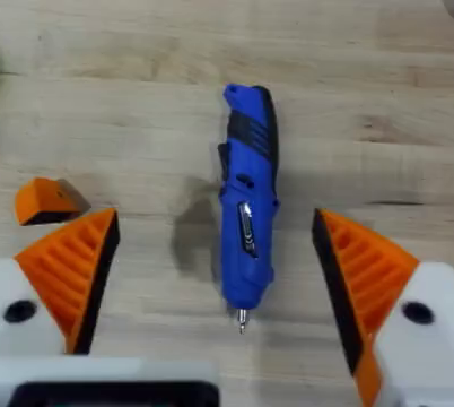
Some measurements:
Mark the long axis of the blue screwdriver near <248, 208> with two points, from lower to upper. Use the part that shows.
<241, 333> and <255, 84>

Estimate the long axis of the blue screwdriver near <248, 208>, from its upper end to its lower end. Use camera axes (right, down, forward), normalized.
x=-0.06, y=1.00, z=-0.05

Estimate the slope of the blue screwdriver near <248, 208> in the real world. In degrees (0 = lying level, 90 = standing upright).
3 degrees.

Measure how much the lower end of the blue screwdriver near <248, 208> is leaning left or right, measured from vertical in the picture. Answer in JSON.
{"direction": "left", "degrees": 3}

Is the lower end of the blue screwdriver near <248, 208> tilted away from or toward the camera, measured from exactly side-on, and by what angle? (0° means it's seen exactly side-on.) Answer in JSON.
{"direction": "toward", "degrees": 3}

